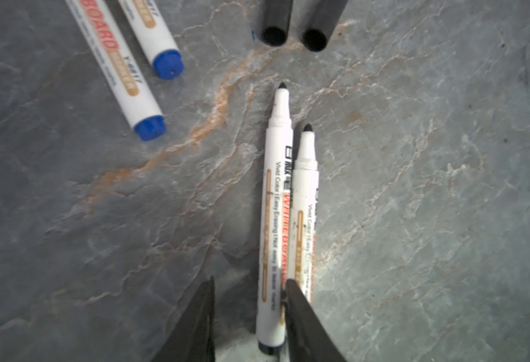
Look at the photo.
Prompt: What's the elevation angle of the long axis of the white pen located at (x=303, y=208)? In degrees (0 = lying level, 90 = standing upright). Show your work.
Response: Ends: upper (x=308, y=124); lower (x=298, y=300)
Axis, lower to upper (right, down, forward): (0.08, -0.99, 0.10)
Up: (0.32, -0.01, -0.95)
Result: 3 degrees.

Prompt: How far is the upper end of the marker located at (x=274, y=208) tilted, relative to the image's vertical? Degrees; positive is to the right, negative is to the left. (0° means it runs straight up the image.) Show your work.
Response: Ends: upper (x=281, y=83); lower (x=266, y=354)
Result: 3

